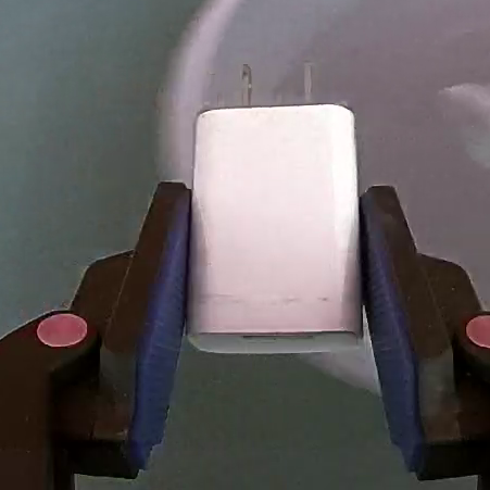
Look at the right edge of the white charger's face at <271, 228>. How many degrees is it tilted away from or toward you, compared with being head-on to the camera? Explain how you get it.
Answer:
Normal (right, down, forward): x=-0.12, y=-0.24, z=-0.96
Result: 5 deg toward me
